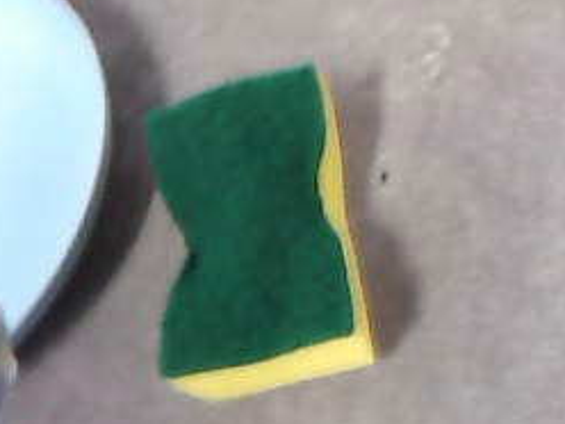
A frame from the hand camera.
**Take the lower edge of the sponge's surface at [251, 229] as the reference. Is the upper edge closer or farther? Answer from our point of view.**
Farther.

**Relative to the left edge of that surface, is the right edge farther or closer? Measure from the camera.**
Closer.

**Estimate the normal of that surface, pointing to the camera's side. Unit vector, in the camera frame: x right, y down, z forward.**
(-0.31, -0.32, -0.89)

